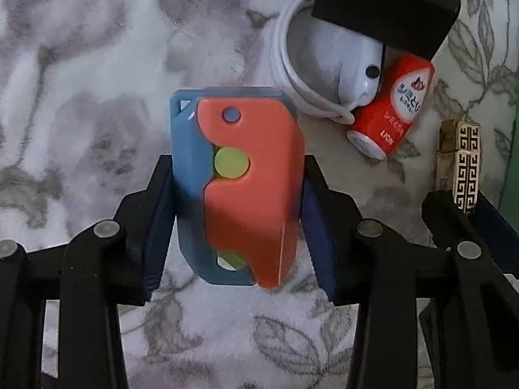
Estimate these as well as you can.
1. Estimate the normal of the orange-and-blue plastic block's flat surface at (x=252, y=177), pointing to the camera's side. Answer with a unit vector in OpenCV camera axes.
[-0.07, 0.41, -0.91]
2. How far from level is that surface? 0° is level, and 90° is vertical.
20°
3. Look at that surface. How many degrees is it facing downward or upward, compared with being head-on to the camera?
down by 22°
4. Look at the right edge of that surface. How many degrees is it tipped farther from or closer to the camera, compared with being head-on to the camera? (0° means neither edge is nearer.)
closer by 6°
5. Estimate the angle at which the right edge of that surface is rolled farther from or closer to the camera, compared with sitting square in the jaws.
closer by 9°
